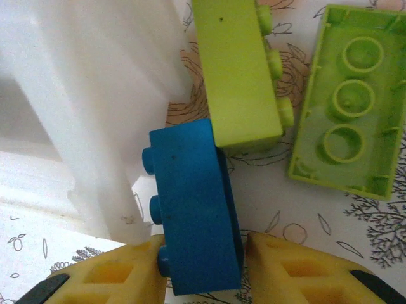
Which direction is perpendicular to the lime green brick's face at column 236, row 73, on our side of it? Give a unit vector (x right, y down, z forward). (-0.19, -0.11, -0.98)
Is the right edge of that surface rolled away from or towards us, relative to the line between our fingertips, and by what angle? 11 degrees towards
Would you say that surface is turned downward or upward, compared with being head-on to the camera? Up
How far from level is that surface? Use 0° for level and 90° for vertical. 1 degree
